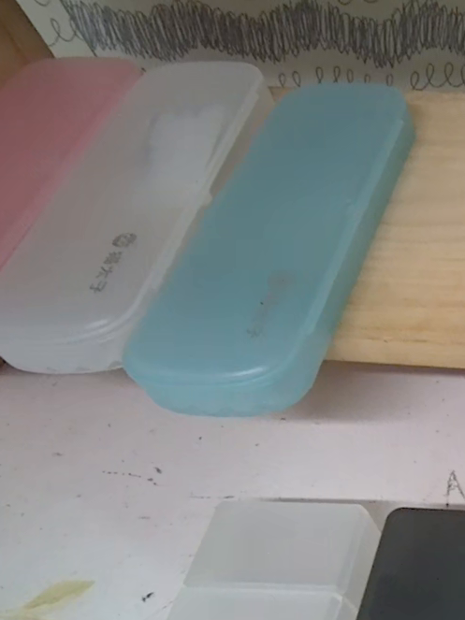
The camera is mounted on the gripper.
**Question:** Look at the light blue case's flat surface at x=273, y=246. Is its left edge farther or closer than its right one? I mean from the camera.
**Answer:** farther

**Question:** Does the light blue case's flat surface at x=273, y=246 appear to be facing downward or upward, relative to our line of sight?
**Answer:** up

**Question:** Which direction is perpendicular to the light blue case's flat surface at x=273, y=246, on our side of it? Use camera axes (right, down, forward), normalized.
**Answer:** (-0.44, -0.73, -0.53)

